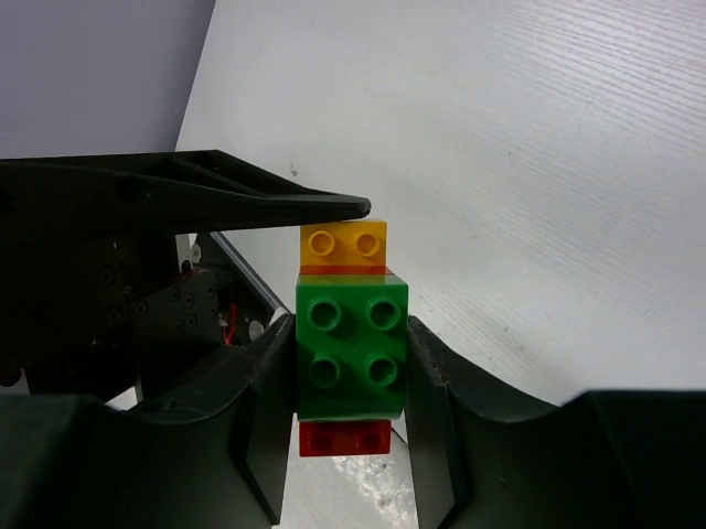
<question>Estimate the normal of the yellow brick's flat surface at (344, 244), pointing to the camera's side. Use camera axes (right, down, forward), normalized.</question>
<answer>(0.05, -0.01, -1.00)</answer>
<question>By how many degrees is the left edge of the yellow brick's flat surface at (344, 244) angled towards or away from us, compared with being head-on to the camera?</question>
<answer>2 degrees towards</answer>
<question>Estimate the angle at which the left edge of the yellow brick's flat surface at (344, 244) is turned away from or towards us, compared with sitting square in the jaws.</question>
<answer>3 degrees towards</answer>
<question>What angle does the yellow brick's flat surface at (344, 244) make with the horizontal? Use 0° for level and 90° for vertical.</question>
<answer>45 degrees</answer>
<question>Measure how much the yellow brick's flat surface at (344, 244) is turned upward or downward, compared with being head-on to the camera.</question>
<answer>3 degrees up</answer>
